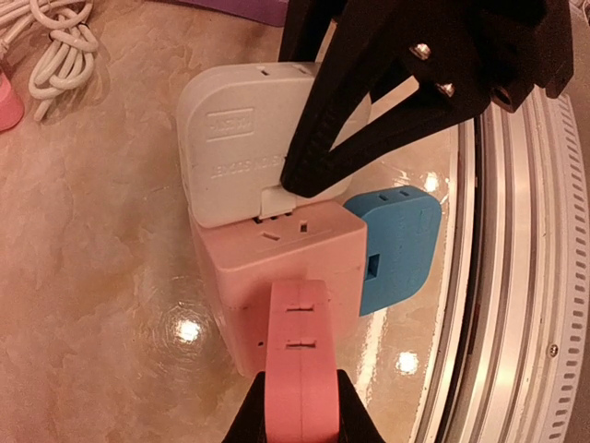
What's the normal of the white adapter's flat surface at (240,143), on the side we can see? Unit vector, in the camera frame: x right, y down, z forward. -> (0.44, 0.63, -0.64)
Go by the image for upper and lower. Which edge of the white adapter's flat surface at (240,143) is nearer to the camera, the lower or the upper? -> upper
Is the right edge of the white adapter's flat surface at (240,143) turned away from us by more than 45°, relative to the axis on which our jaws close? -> no
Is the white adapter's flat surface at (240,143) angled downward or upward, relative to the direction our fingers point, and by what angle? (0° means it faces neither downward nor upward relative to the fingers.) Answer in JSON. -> {"direction": "down", "degrees": 19}
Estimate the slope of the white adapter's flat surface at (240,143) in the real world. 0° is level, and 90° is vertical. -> 60°
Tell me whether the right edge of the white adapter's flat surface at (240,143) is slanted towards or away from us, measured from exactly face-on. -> away
